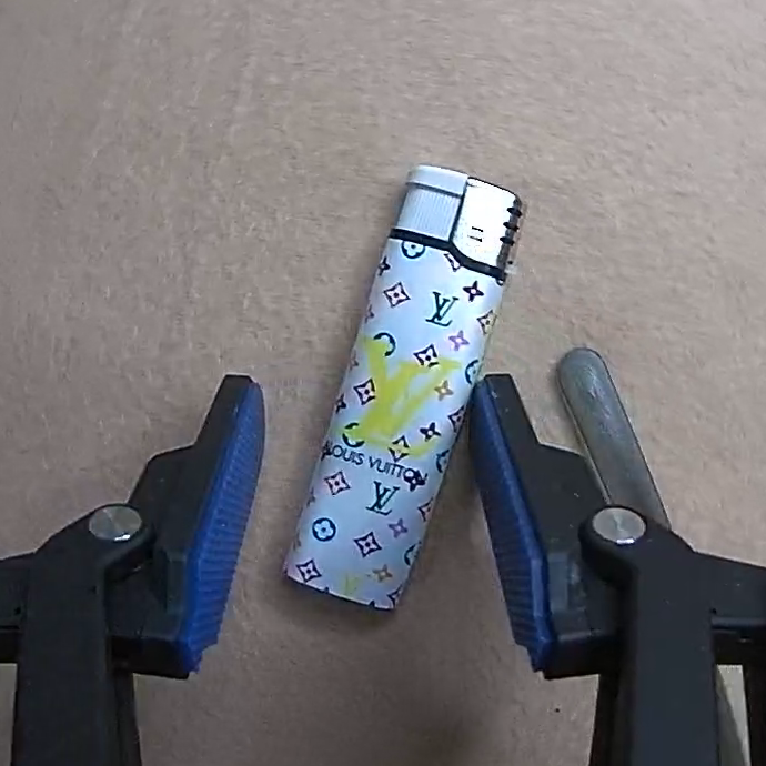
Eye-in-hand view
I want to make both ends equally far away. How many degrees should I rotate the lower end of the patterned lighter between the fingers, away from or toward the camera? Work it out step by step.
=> Ends: lower (338, 599); upper (473, 175)
Axis, upper to lower (right, down, forward): (-0.30, 0.95, 0.05)
Result: turn it toward the camera by 3 deg
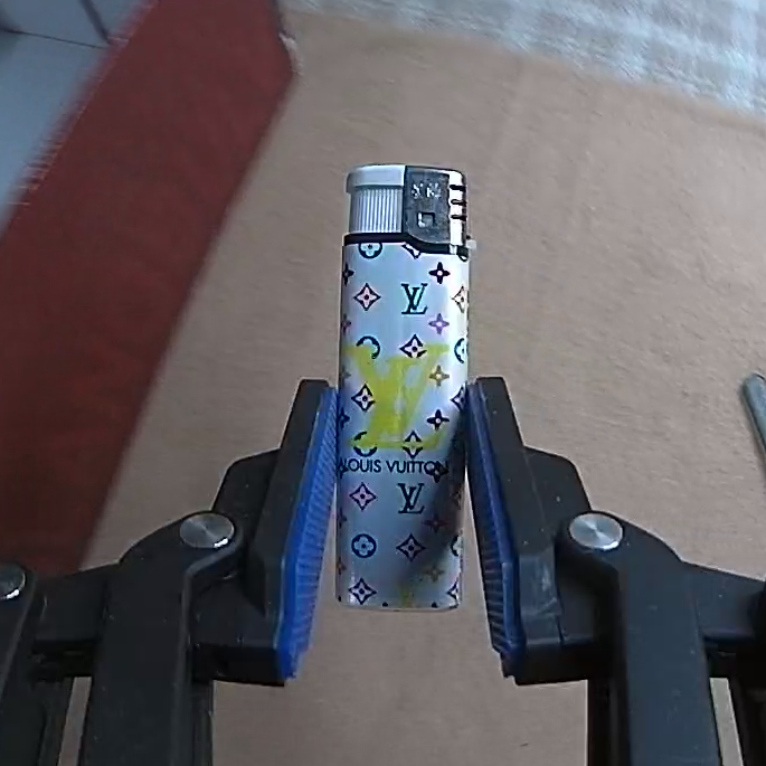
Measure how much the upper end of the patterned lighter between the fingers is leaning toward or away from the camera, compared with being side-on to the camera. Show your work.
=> Ends: upper (411, 166); lower (392, 609)
Axis, lower to upper (right, down, forward): (0.05, -1.00, -0.05)
Result: toward by 4 deg
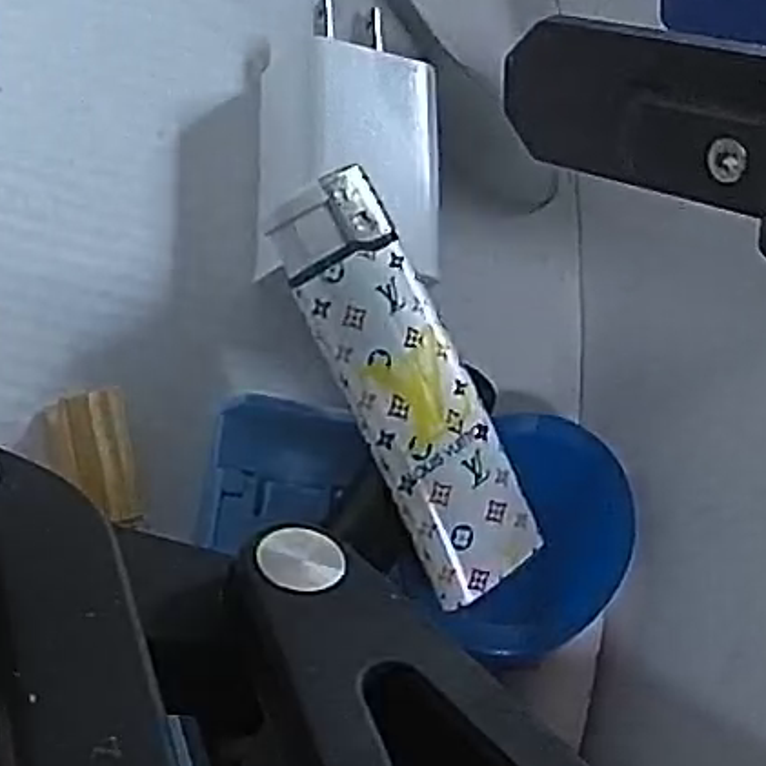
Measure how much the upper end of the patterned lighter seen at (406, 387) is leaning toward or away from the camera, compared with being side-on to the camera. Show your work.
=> Ends: upper (310, 183); lower (488, 593)
Axis, lower to upper (right, down, forward): (-0.44, -0.90, 0.02)
Result: away by 1 deg
